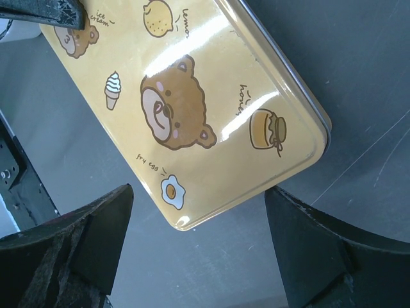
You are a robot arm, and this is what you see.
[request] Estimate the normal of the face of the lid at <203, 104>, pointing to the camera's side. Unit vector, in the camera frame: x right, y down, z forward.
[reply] (-0.46, 0.23, -0.86)
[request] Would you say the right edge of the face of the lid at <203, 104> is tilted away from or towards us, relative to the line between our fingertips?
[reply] towards us
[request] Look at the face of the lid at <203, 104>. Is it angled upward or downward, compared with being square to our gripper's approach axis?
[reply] upward
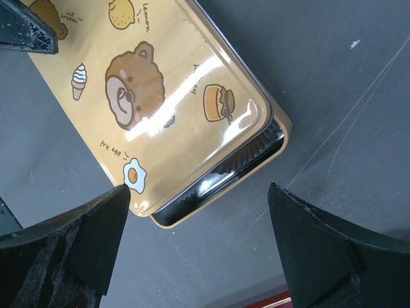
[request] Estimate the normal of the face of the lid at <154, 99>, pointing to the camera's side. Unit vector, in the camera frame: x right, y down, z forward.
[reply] (-0.35, 0.13, -0.93)
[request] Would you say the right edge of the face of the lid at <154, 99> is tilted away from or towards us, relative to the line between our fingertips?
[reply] towards us
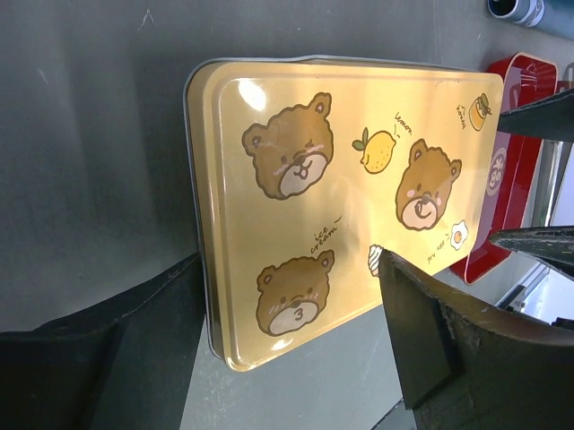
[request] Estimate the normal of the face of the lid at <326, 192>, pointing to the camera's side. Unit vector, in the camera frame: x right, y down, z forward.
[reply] (0.59, 0.25, -0.77)
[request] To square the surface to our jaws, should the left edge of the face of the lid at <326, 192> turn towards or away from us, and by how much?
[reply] turn it 38 degrees away from us
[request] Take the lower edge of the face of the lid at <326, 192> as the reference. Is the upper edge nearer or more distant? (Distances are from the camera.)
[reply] nearer
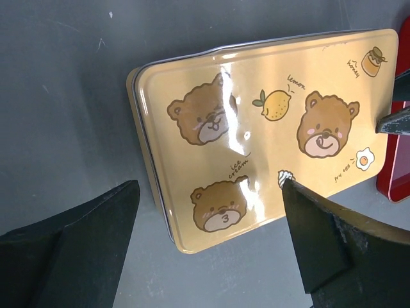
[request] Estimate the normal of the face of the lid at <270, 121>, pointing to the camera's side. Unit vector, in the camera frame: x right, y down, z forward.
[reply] (0.38, 0.27, -0.88)
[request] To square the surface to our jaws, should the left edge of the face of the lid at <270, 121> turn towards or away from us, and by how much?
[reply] turn it 24 degrees away from us
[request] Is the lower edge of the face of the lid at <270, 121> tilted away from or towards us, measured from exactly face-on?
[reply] away from us
